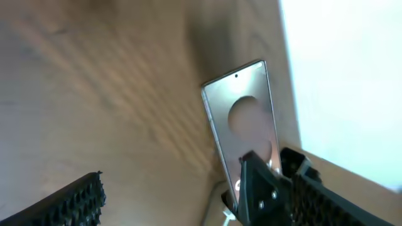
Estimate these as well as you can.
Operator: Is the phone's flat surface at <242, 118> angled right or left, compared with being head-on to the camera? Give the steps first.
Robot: Normal (right, down, forward): (0.43, 0.27, -0.86)
Result: right
